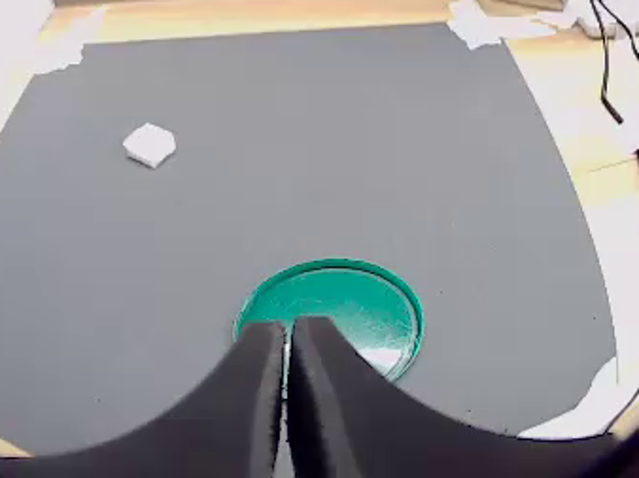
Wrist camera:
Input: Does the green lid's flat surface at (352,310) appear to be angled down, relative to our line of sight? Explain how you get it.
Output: Normal (right, down, forward): x=-0.06, y=-0.56, z=-0.83
Result: No
